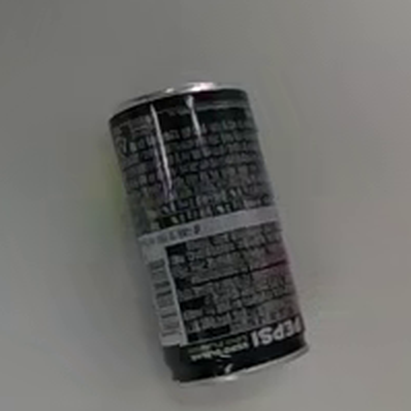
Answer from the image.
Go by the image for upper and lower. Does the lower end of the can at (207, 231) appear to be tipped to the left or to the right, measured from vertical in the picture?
right
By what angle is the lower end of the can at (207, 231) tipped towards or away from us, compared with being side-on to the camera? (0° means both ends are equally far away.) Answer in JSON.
{"direction": "towards", "degrees": 6}
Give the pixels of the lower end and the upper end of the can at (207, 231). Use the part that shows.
(238, 375) and (177, 87)
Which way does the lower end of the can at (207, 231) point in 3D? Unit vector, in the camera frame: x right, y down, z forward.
[0.20, 0.97, -0.14]
